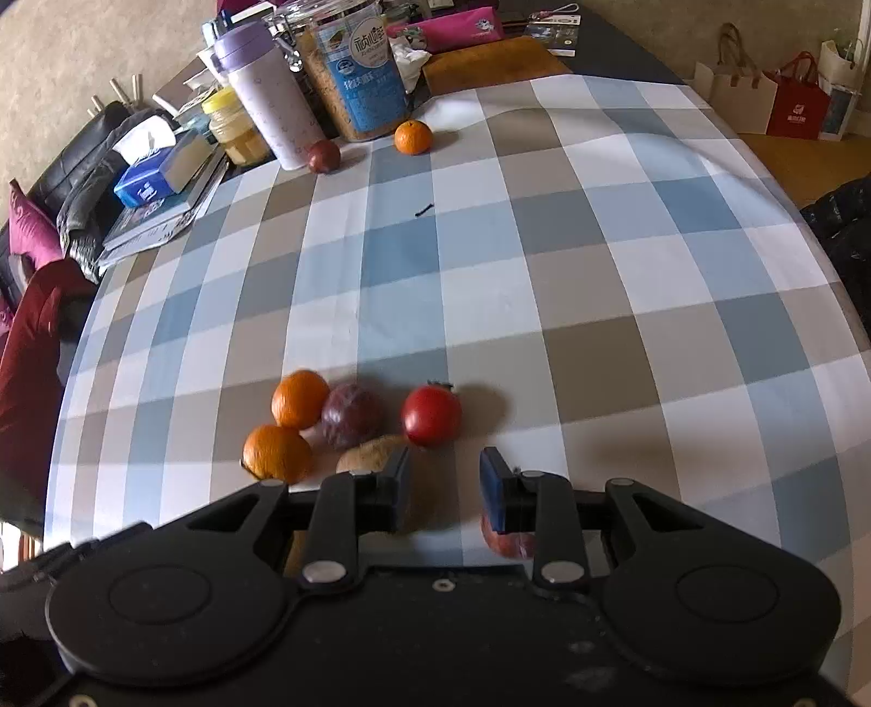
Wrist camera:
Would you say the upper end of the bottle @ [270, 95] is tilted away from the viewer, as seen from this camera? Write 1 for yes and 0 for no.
0
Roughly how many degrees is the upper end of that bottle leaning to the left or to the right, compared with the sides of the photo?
Left by 29°.
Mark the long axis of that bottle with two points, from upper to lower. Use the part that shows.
[234, 28] and [309, 163]
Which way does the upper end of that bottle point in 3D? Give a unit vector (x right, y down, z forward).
(-0.25, -0.47, -0.85)
